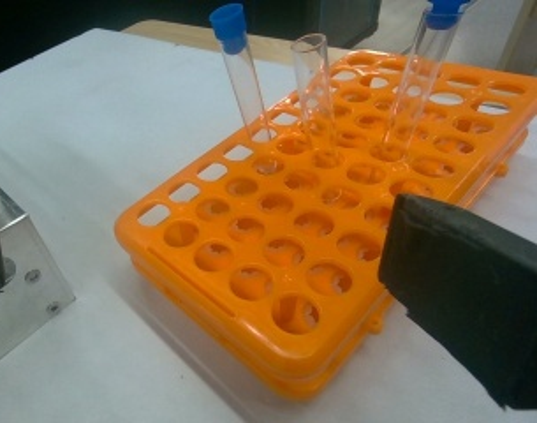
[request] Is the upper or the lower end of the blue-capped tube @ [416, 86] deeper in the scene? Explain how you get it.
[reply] Ends: upper [448, 0]; lower [389, 160]
Axis, lower to upper (right, down, forward): [0.06, -0.69, -0.72]
Result: lower
